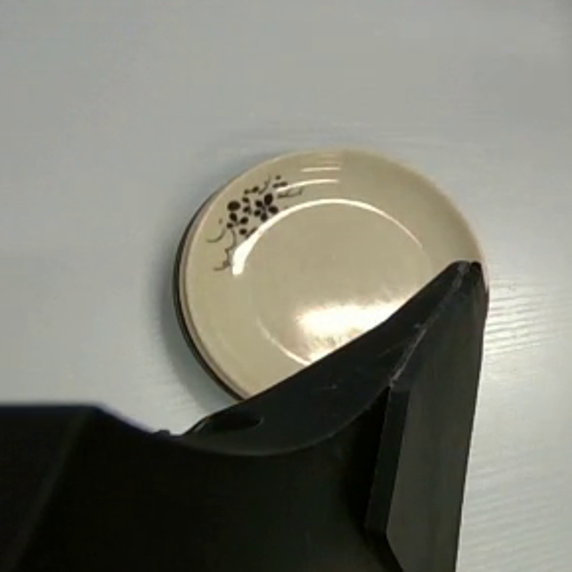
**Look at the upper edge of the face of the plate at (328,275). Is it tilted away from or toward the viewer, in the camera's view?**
away

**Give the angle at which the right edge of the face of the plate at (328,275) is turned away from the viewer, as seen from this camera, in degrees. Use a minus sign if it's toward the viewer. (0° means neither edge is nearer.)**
15

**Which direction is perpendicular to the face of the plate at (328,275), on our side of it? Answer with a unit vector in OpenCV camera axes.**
[0.19, -0.37, -0.91]

